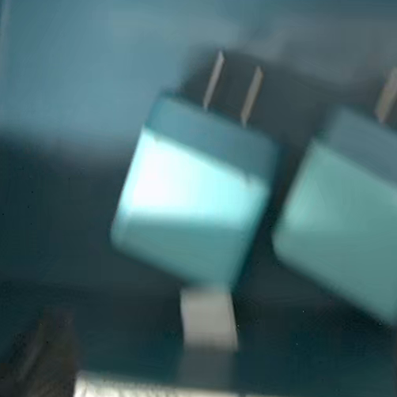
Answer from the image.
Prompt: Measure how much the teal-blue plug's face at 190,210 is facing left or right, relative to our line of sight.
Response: left by 9 deg

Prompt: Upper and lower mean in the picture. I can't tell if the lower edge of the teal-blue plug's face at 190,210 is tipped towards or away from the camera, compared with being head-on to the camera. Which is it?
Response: away

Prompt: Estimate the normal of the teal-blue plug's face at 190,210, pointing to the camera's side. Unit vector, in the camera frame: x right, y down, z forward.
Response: (-0.13, 0.28, -0.95)

